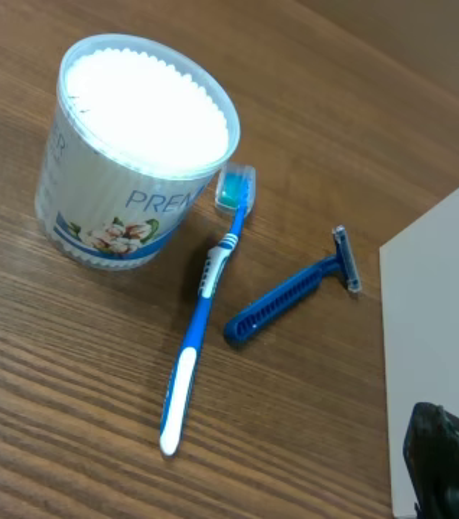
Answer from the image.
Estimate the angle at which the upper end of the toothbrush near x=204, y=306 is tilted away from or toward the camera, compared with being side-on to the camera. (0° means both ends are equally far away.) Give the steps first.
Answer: Ends: upper x=247, y=166; lower x=159, y=453
Axis, lower to upper (right, down, forward): [0.21, -0.73, 0.65]
Result: 38° away from the camera
